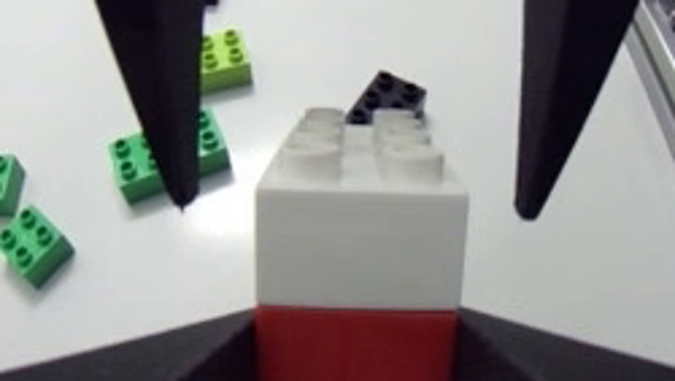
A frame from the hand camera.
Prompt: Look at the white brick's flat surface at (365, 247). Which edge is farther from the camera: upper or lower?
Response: Lower.

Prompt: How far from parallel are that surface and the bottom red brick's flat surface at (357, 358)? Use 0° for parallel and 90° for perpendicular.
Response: 3°.

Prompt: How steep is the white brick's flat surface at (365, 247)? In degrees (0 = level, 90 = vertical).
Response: 51°.

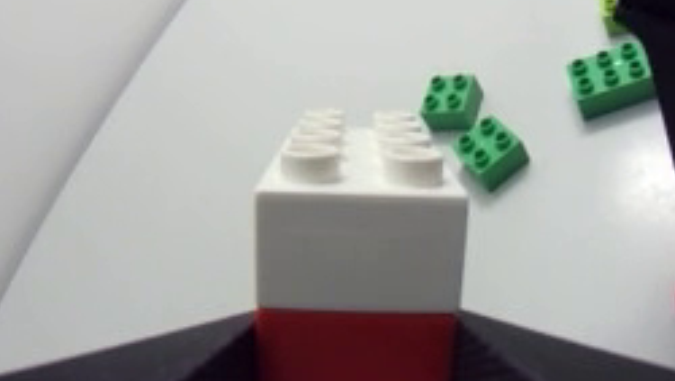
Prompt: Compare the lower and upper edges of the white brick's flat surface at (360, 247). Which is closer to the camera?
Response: Upper.

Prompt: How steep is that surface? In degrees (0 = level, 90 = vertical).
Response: 57°.

